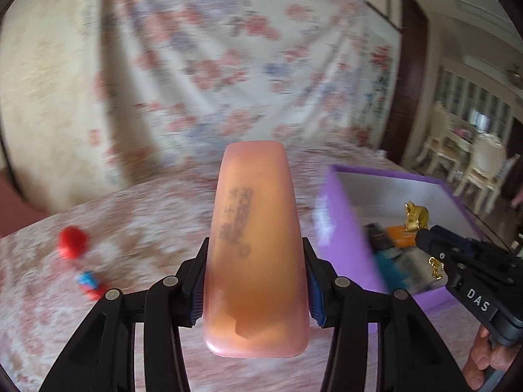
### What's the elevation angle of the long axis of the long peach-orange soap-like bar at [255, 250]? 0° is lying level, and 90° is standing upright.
14 degrees

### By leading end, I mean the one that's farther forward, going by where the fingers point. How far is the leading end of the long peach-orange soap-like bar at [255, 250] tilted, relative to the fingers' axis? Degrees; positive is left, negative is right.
-1

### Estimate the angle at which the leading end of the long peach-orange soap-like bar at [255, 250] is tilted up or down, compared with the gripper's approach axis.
up by 35 degrees

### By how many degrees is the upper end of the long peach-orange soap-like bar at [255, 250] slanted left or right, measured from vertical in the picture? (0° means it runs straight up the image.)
0 degrees

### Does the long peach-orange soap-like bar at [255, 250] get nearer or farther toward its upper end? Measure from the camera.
farther

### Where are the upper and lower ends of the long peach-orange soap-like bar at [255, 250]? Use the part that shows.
[255, 140] and [254, 359]

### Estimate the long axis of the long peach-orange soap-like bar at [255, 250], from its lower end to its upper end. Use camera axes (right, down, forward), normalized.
[-0.01, -0.79, 0.61]

